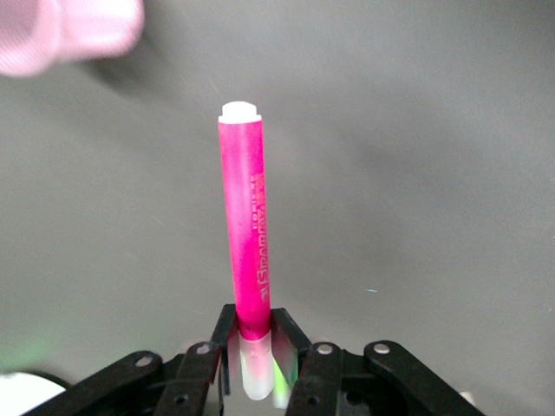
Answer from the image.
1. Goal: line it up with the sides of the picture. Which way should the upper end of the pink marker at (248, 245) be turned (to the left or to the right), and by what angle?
turn it to the right by 4 degrees
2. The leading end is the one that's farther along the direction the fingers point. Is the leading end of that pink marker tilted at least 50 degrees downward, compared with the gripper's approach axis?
yes
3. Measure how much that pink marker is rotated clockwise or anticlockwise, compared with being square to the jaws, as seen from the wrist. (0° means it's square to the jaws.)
0 degrees
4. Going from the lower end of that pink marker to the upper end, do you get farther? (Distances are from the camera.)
no
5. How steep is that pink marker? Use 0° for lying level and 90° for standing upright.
4 degrees
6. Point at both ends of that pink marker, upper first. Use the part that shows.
(238, 101) and (259, 399)
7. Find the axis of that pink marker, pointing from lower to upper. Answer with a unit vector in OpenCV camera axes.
[-0.02, -0.91, -0.41]
